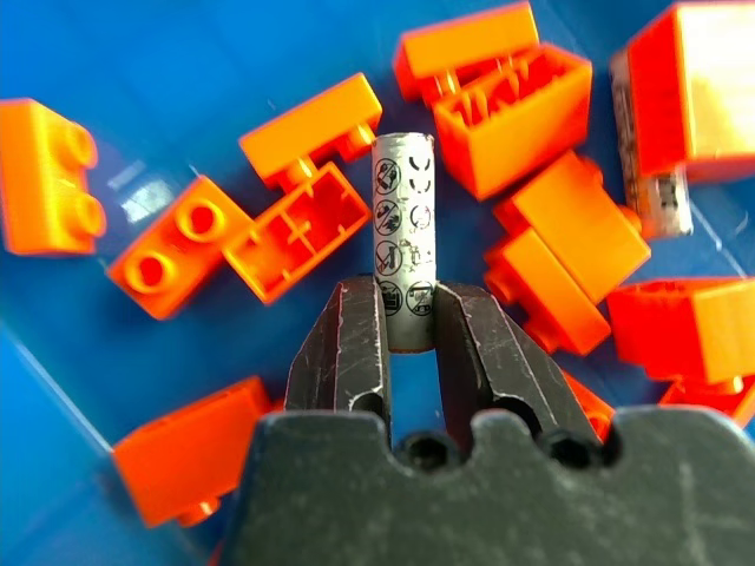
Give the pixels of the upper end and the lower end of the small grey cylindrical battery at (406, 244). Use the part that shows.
(405, 133) and (408, 351)
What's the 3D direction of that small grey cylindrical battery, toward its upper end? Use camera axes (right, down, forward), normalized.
x=-0.01, y=-1.00, z=-0.03
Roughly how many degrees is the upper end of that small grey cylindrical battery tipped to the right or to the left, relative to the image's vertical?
To the left by 1°.
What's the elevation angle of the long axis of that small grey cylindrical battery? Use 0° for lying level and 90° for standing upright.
4°.
